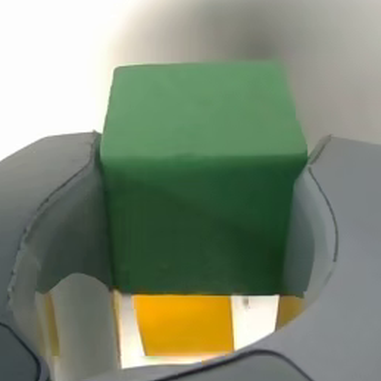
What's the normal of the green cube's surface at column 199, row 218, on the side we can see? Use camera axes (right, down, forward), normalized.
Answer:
[-0.01, 0.50, -0.86]
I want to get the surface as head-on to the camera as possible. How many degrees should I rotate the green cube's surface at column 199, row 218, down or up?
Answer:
turn it 33° up
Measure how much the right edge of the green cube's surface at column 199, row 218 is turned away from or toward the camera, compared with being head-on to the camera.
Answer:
0°
